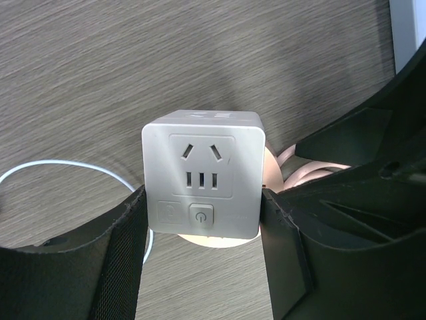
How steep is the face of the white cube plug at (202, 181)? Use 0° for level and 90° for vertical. 10°
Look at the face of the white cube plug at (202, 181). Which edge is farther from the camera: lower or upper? lower
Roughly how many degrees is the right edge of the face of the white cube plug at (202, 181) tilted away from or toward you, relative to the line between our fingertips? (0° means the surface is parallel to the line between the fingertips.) 7° toward
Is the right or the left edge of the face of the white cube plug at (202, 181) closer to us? right
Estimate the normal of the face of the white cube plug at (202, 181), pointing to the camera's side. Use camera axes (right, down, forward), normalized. (-0.10, 0.23, -0.97)
